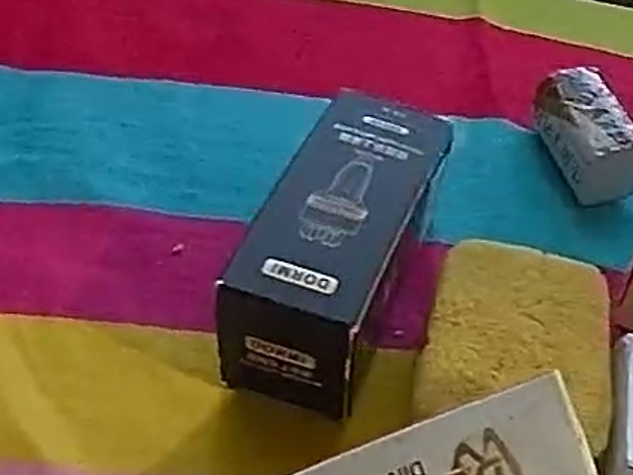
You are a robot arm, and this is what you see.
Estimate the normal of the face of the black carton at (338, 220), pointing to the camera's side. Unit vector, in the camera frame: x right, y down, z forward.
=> [0.06, -0.70, -0.71]
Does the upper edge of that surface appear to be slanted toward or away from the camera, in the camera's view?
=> away
